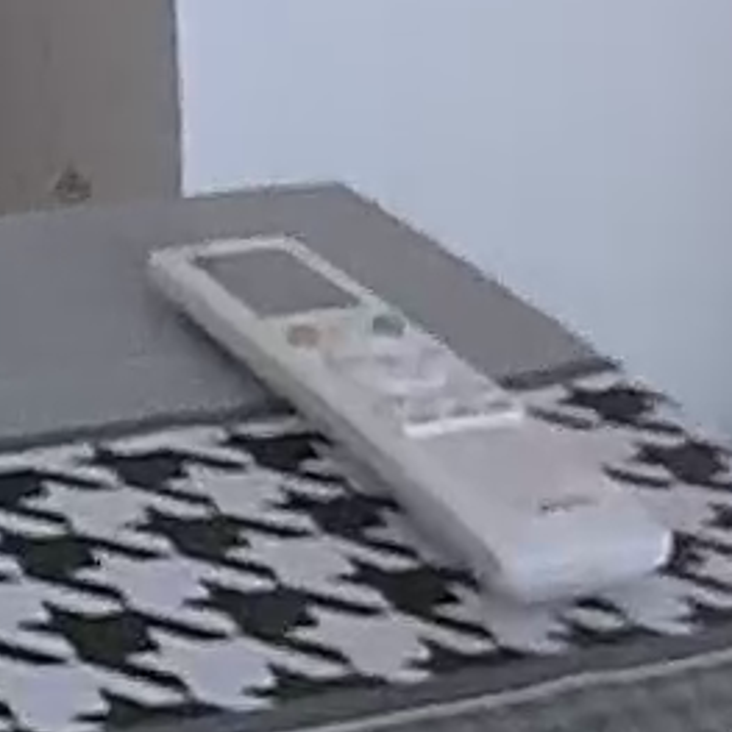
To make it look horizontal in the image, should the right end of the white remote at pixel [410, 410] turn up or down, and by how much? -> turn it 39° up
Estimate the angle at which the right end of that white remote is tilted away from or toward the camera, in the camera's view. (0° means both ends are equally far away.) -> 50° toward
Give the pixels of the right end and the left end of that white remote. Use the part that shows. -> [638, 604] and [169, 230]
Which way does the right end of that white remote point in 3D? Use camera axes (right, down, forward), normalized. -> [0.52, 0.37, -0.77]
